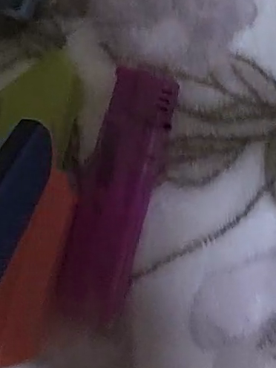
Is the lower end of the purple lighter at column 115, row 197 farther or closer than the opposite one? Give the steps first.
Ends: lower column 81, row 322; upper column 151, row 72
Axis, upper to lower (right, down, forward): [-0.27, 0.96, 0.10]
Result: Farther.

